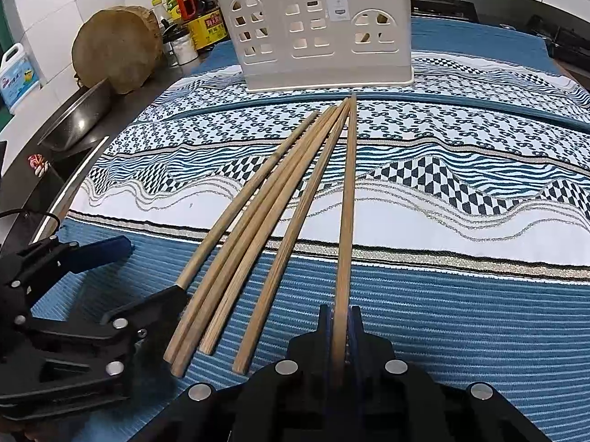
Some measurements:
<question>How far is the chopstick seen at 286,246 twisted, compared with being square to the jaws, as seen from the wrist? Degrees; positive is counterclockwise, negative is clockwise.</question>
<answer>-21</answer>
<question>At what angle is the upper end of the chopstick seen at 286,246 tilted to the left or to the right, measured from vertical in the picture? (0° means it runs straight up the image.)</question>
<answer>22 deg right</answer>
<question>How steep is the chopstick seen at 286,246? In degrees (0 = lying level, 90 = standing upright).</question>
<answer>0 deg</answer>
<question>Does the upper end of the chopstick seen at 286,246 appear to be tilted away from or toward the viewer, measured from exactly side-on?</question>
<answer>away</answer>
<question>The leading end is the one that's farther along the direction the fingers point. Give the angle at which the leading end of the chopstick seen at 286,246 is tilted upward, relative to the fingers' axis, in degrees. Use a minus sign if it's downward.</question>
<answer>46</answer>
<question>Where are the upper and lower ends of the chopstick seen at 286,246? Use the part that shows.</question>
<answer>341,122 and 238,373</answer>
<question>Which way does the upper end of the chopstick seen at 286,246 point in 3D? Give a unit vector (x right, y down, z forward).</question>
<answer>[0.34, -0.80, 0.50]</answer>
